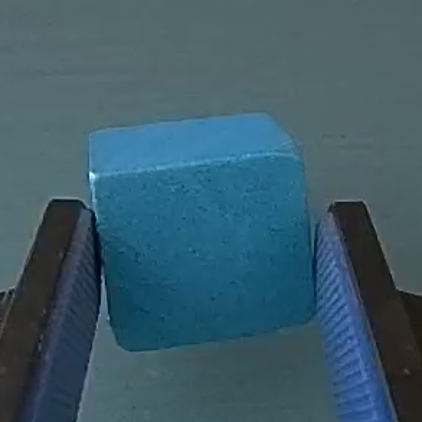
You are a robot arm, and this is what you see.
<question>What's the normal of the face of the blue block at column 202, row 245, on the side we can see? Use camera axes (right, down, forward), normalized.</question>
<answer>x=0.08, y=0.32, z=-0.94</answer>
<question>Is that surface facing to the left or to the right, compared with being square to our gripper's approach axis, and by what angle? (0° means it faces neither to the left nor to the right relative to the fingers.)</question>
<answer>4 degrees right</answer>
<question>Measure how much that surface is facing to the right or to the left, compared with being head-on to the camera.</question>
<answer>4 degrees right</answer>
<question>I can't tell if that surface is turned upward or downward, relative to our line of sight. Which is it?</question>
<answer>down</answer>
